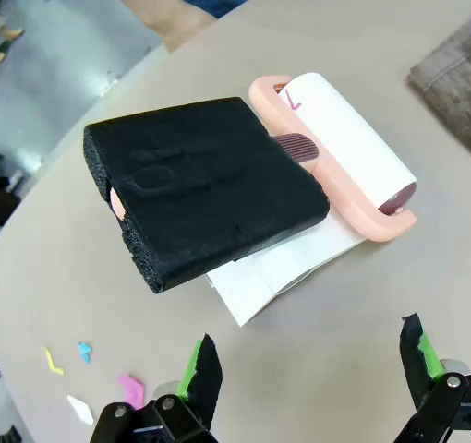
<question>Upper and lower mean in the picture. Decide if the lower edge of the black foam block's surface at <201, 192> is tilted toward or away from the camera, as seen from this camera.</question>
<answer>Toward.</answer>
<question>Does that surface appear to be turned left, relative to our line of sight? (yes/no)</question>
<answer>No.</answer>
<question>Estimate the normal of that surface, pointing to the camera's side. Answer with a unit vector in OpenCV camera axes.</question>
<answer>[0.26, -0.53, -0.81]</answer>
